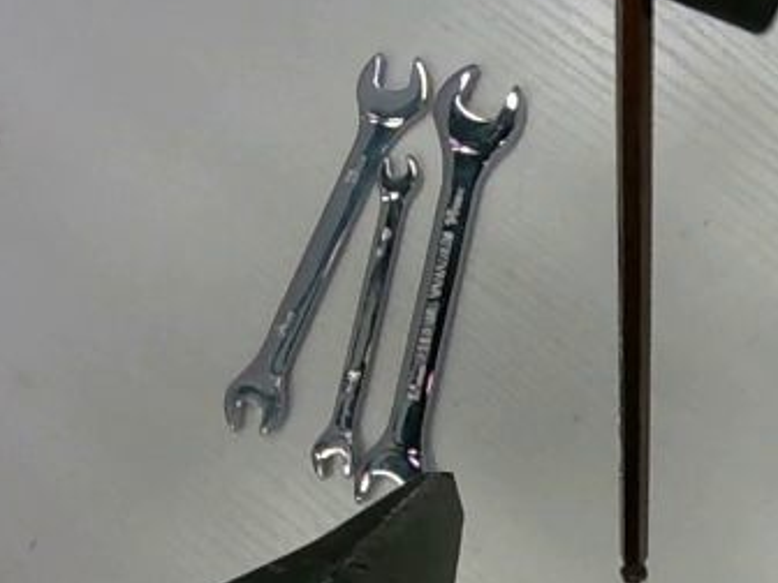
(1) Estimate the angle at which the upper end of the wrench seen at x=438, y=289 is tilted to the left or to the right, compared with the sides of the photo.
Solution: 13° right
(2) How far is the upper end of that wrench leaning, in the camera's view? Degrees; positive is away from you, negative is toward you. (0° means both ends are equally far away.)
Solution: 4
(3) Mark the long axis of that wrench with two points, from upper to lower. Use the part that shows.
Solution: x=490, y=71 and x=388, y=504
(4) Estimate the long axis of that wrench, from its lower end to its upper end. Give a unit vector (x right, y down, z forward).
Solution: x=0.23, y=-0.97, z=0.05
